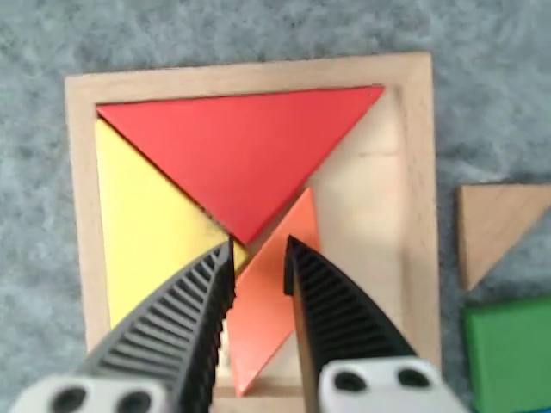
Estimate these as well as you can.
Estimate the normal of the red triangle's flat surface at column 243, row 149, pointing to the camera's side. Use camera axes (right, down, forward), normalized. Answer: (-0.04, 0.02, -1.00)
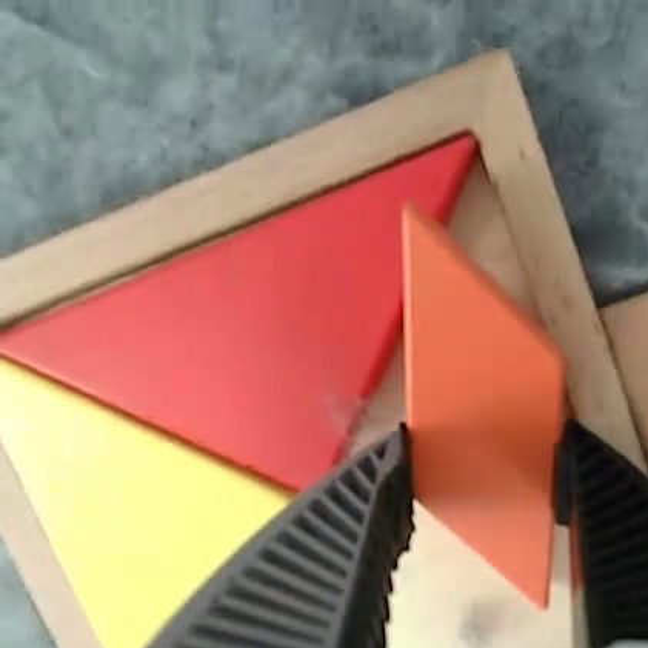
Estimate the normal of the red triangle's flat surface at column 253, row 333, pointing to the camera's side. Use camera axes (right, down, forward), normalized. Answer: (-0.30, 0.10, -0.95)
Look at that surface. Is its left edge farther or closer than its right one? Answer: Farther.
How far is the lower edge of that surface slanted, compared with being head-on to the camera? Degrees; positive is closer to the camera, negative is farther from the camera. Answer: -7
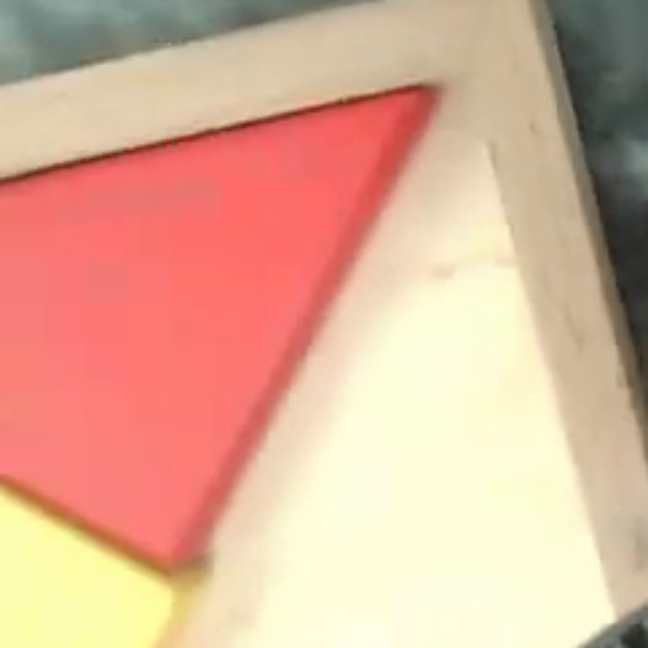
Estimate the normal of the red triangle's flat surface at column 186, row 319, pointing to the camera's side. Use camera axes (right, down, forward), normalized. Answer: (-0.38, 0.15, -0.91)
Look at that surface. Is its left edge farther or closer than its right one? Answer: Farther.
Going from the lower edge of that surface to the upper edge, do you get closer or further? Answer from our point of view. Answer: Closer.
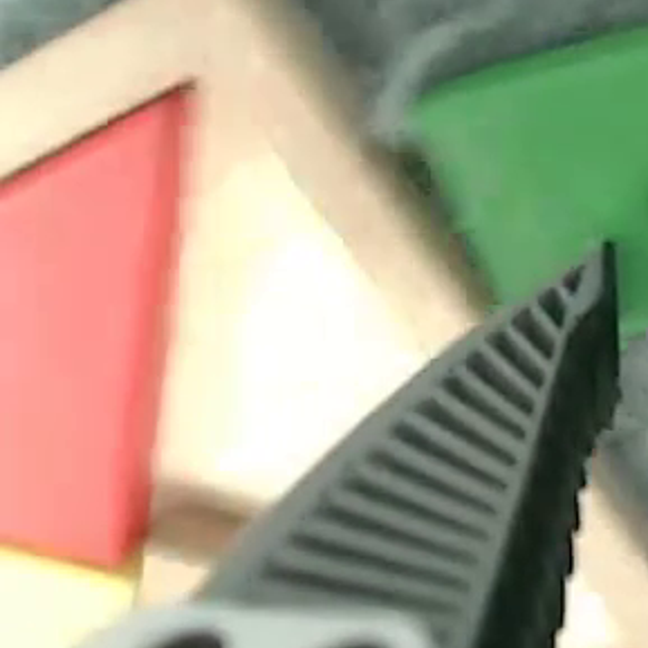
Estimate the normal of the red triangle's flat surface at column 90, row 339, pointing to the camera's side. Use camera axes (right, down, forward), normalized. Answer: (-0.34, 0.50, -0.79)
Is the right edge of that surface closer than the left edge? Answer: Yep.
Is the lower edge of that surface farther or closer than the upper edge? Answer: Farther.
